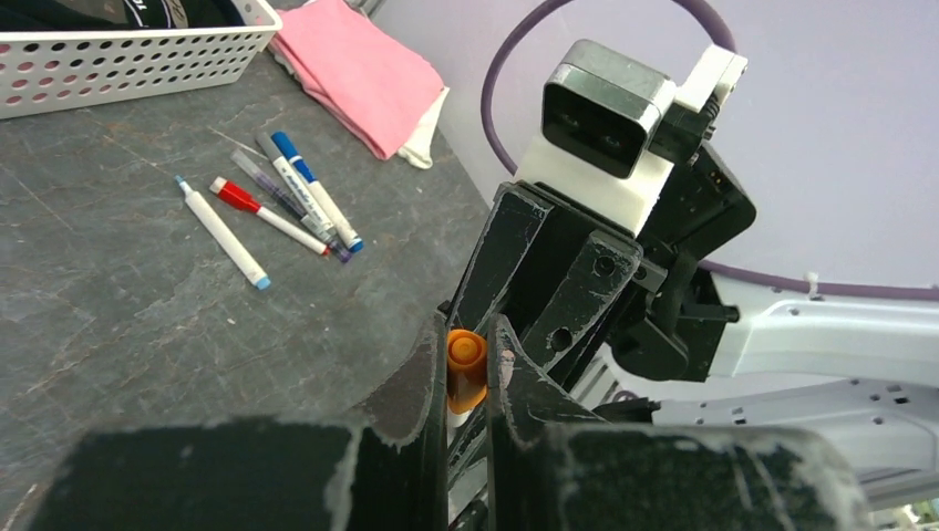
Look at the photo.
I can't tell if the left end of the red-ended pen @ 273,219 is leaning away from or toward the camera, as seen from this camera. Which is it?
toward the camera
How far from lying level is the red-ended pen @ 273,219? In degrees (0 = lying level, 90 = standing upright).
2°
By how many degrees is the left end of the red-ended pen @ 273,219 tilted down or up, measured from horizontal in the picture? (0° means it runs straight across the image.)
up by 32°
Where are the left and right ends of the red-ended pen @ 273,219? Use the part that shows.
213,182 and 328,253
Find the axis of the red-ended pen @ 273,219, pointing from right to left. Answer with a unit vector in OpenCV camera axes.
x=-0.70, y=-0.51, z=-0.49
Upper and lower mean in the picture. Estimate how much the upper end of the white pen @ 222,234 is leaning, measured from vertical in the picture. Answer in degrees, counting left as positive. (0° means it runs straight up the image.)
40
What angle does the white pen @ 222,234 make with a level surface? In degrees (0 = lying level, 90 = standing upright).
1°
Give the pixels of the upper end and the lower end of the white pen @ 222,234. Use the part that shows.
175,177 and 266,287
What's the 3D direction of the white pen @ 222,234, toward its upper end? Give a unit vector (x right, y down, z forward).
x=-0.63, y=-0.78, z=-0.04
